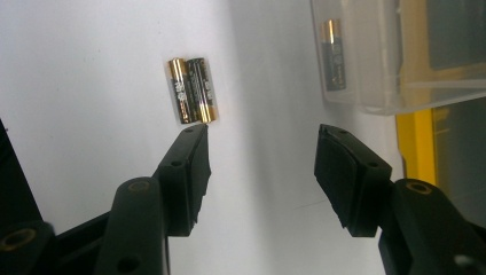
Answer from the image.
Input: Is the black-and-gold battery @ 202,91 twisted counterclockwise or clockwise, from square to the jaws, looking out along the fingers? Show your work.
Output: Ends: upper 195,58; lower 209,122
Axis, lower to upper (right, down, forward): [-0.18, -0.96, -0.23]
Fingers: [-0.01, -0.31, 0.95]
Result: Counterclockwise.
